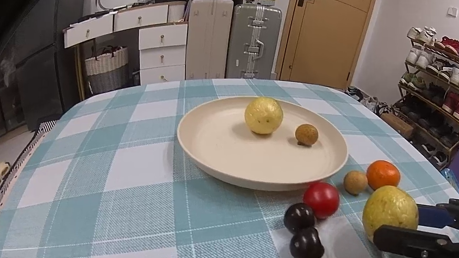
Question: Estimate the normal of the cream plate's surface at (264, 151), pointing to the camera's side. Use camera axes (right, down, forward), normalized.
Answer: x=0.04, y=-0.87, z=-0.49

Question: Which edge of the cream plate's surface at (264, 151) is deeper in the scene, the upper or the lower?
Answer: upper

